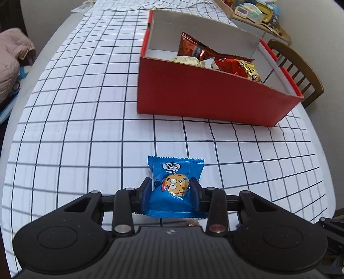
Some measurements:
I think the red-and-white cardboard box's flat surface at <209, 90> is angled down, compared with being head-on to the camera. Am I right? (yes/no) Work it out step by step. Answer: Normal (right, down, forward): (0.01, 0.92, -0.40)
Result: Yes
